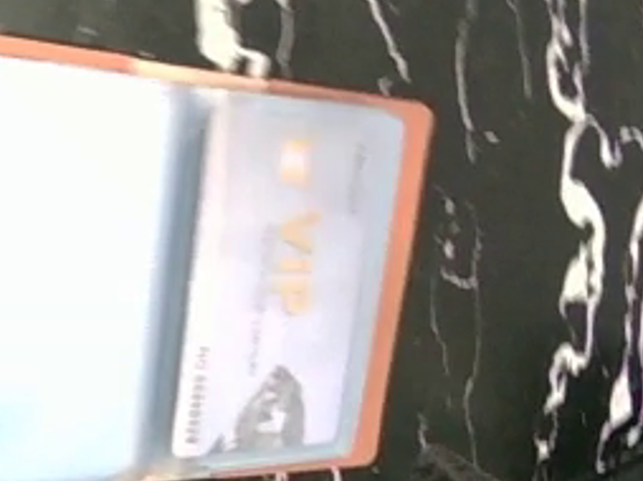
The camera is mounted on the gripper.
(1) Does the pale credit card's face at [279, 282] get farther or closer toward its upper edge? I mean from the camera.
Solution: closer
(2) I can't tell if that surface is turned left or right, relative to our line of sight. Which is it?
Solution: right
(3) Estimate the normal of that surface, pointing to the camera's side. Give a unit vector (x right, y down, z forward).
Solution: [0.66, 0.16, -0.73]
